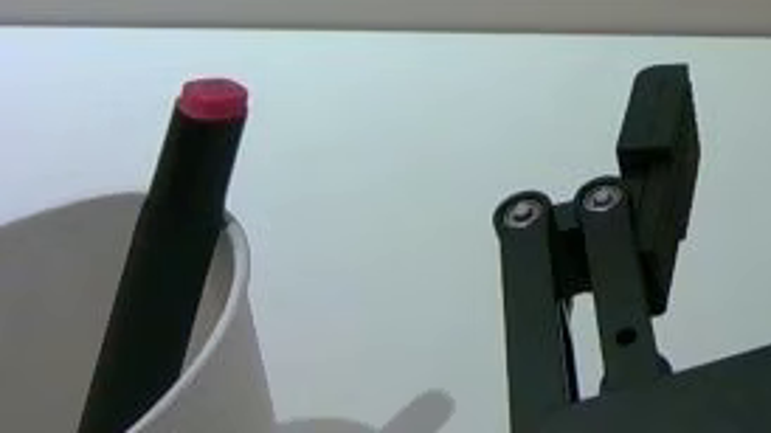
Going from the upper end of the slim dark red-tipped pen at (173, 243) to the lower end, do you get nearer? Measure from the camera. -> nope
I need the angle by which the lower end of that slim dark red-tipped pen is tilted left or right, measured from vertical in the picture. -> 16 degrees left
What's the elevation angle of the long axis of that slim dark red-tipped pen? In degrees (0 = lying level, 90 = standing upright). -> 54 degrees
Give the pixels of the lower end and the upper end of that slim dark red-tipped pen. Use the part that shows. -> (116, 431) and (219, 79)
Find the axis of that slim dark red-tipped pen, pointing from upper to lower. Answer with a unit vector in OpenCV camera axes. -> x=-0.18, y=0.91, z=0.38
